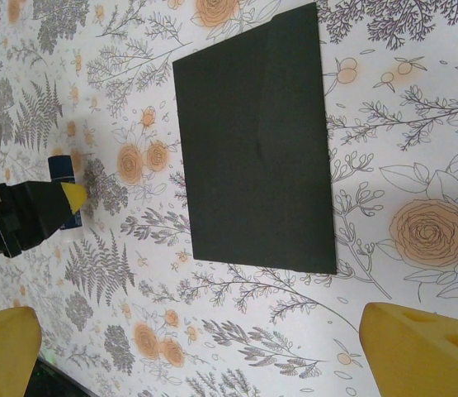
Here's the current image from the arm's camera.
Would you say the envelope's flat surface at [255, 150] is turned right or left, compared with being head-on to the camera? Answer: Left
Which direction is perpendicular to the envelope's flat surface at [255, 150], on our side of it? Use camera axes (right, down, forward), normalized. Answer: [-0.56, 0.12, -0.82]
